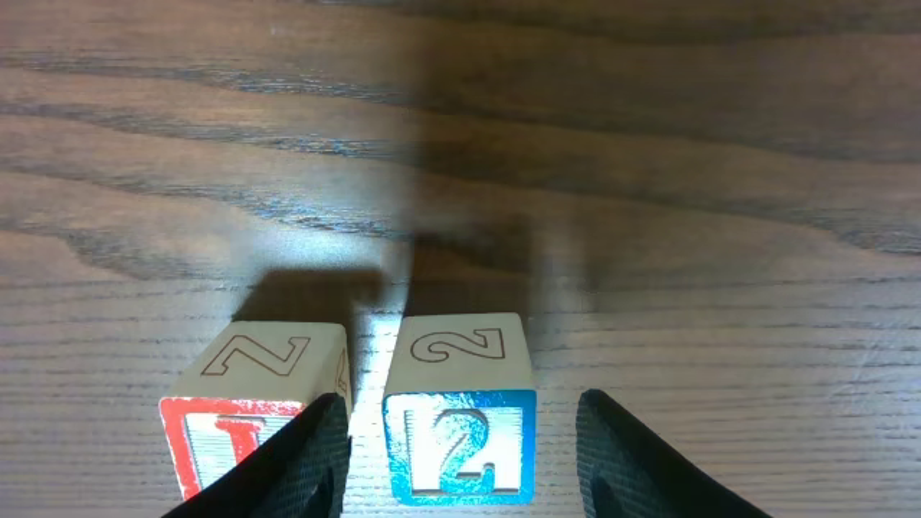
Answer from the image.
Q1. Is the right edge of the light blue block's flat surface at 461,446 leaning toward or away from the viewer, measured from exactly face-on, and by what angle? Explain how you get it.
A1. Normal (right, down, forward): (0.00, 0.35, -0.94)
Result: 0 deg

